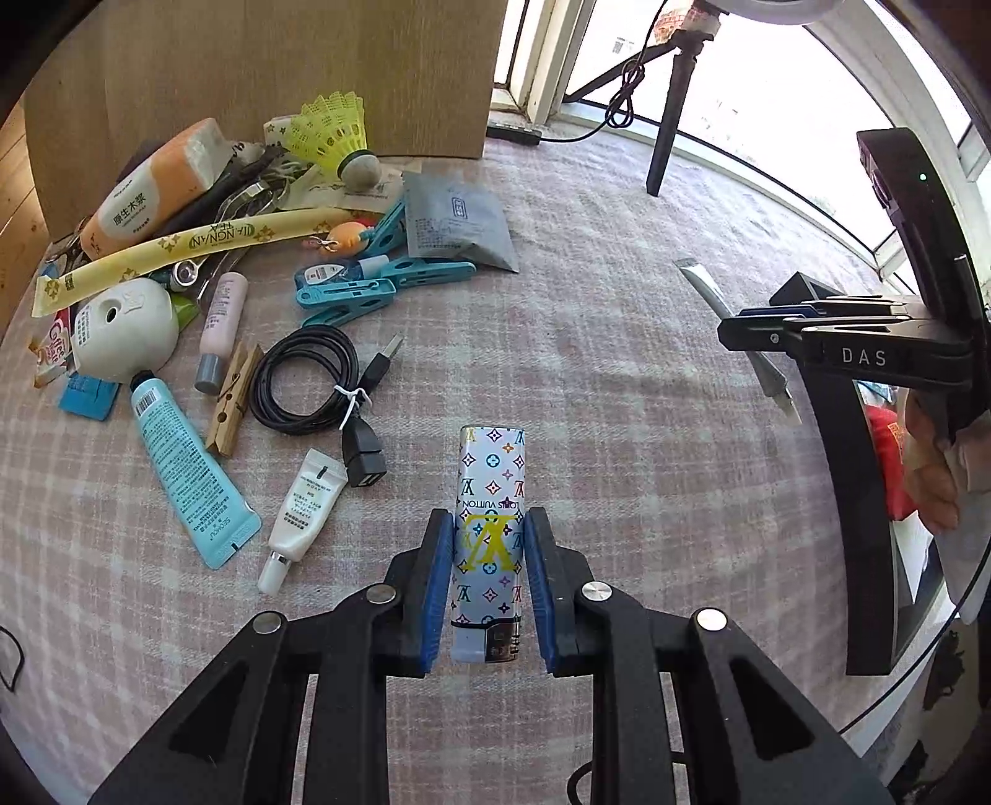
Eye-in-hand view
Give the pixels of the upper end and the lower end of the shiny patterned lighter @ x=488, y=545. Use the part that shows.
x=491, y=425 and x=484, y=663
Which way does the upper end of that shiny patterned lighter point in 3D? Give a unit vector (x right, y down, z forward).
(0.02, -0.92, 0.39)
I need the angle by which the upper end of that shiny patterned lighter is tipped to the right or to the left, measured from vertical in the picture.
2 degrees to the right
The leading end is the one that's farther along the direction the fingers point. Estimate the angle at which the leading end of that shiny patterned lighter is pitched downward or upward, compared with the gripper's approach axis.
55 degrees upward
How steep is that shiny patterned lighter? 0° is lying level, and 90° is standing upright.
3 degrees
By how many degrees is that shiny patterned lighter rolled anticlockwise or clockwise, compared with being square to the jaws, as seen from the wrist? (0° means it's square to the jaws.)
2 degrees clockwise
